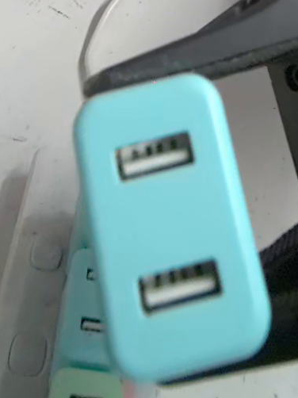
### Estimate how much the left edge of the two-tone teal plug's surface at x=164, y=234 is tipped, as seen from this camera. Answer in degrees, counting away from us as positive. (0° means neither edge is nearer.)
-3

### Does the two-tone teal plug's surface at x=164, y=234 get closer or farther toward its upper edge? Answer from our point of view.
Closer.

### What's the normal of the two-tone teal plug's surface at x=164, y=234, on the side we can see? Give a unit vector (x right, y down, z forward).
x=0.02, y=0.15, z=-0.99

